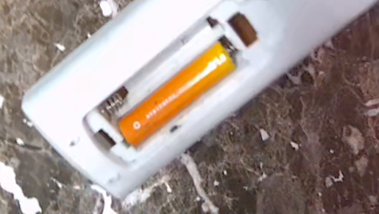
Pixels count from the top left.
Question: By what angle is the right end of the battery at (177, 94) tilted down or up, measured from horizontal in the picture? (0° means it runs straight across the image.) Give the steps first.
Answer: Ends: right (230, 52); left (123, 136)
Result: up by 38°

